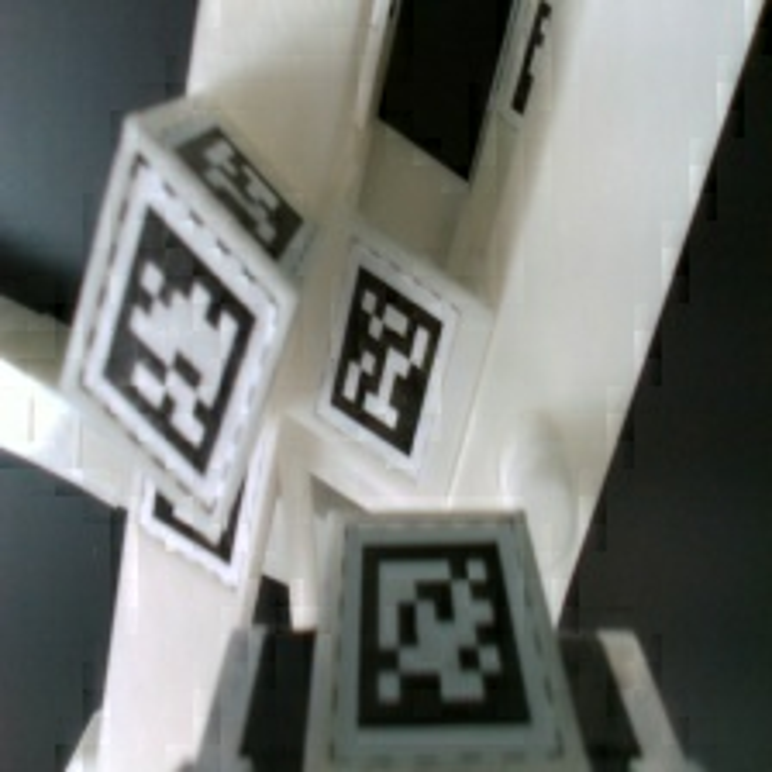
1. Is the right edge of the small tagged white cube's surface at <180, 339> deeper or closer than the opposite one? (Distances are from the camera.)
closer
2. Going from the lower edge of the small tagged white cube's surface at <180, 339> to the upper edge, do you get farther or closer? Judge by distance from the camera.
closer
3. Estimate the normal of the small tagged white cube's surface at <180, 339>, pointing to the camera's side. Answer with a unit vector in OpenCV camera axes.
x=-0.07, y=0.34, z=-0.94
